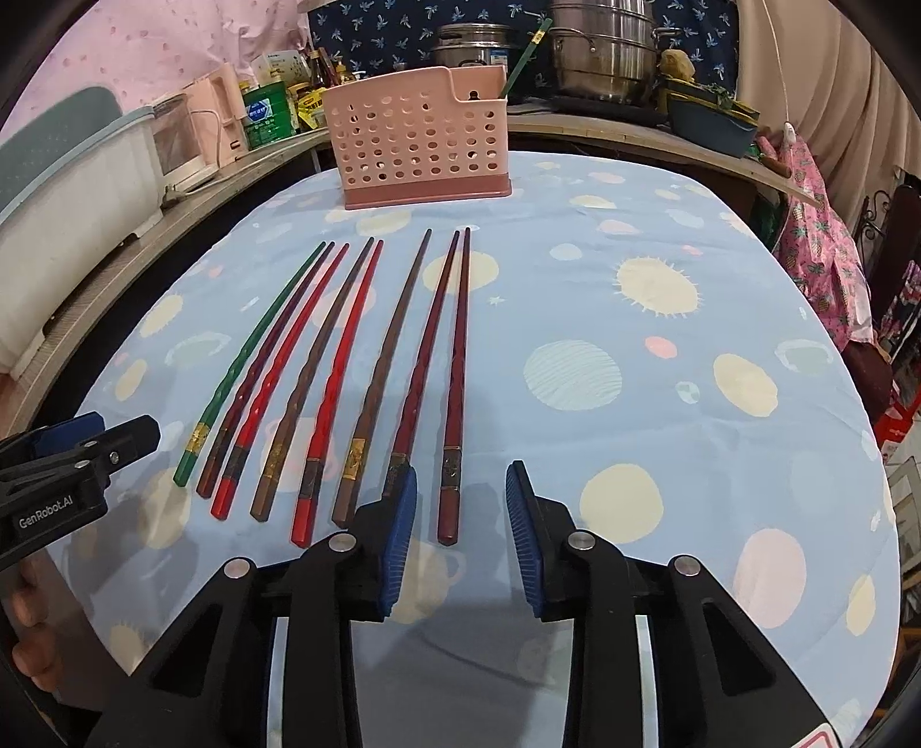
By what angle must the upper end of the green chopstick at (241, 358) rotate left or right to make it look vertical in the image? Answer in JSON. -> {"turn": "left", "degrees": 31}
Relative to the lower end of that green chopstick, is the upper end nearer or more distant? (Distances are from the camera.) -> more distant
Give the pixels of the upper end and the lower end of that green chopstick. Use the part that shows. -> (325, 242) and (177, 485)
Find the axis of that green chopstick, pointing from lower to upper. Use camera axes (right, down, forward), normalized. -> [0.13, -0.75, 0.64]
